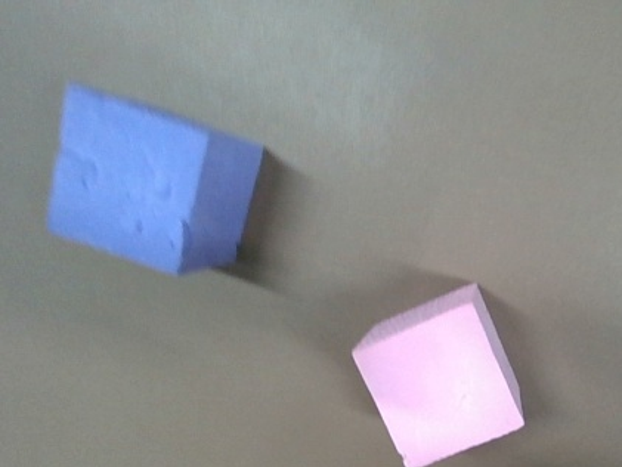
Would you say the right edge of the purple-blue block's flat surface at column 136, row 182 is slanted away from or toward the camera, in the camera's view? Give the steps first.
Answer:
Normal (right, down, forward): [-0.30, 0.08, -0.95]
Result: Toward.
